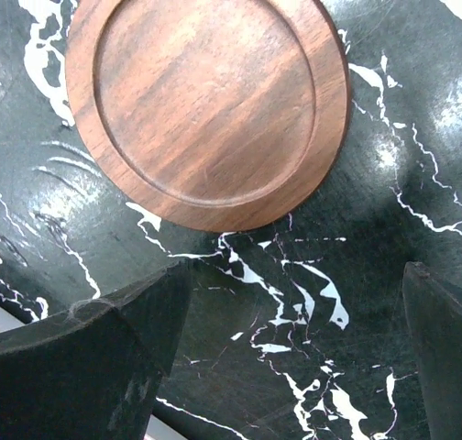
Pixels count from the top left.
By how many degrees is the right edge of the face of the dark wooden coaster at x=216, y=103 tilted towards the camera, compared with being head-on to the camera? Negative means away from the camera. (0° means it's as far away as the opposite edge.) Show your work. Normal (right, down, forward): x=-0.24, y=0.39, z=-0.89
Result: 16
